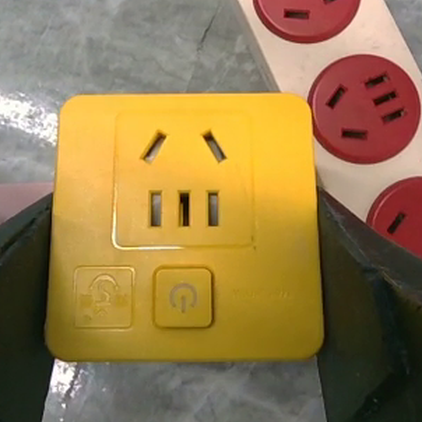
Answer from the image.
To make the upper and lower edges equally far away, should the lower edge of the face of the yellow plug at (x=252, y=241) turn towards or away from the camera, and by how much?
turn it 5 deg away from the camera
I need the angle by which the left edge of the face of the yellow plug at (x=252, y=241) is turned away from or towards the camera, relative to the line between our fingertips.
1 deg away
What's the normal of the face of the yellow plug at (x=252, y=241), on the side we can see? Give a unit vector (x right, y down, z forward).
x=-0.02, y=-0.13, z=-0.99
